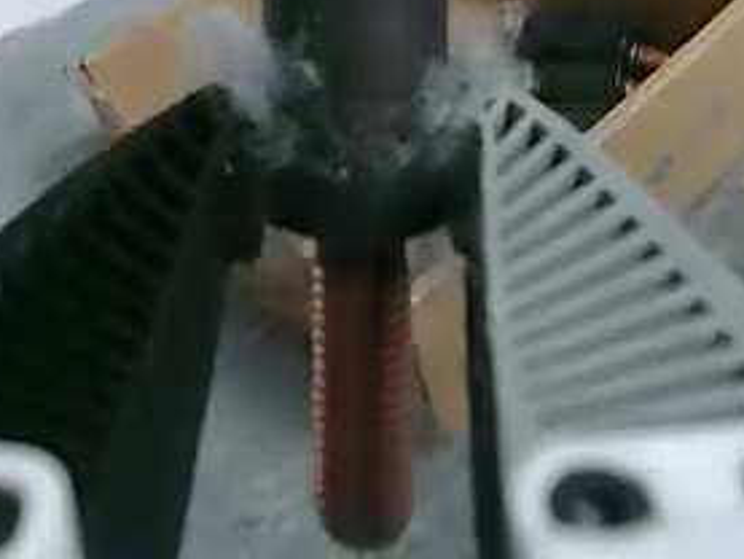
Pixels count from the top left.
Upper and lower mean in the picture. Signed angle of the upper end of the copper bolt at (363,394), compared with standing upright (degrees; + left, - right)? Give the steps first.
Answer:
Ends: upper (359,252); lower (368,549)
Axis, lower to upper (right, down, forward): (-0.02, -0.90, -0.44)
Up: (-0.21, -0.68, -0.70)
Result: -15
